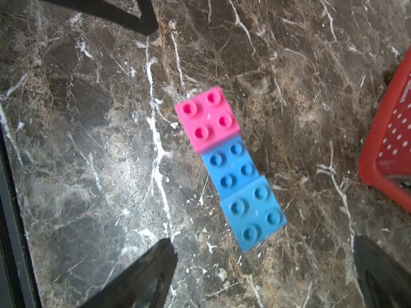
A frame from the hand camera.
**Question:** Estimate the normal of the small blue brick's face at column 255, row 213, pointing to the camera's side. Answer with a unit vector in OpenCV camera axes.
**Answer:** (-0.15, -0.16, -0.98)

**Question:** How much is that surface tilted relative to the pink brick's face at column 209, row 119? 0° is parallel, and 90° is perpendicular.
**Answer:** 8 degrees

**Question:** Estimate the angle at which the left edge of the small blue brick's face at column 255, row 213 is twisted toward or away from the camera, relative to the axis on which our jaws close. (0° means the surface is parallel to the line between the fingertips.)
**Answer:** toward by 9 degrees

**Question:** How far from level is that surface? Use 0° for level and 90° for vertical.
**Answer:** 3 degrees

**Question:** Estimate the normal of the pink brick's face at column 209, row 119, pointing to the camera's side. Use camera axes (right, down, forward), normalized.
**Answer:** (-0.11, -0.04, -0.99)

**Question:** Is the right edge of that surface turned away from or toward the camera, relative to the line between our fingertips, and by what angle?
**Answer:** away by 11 degrees

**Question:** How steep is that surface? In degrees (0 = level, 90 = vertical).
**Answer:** 5 degrees

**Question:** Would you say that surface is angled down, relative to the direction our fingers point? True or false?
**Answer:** false

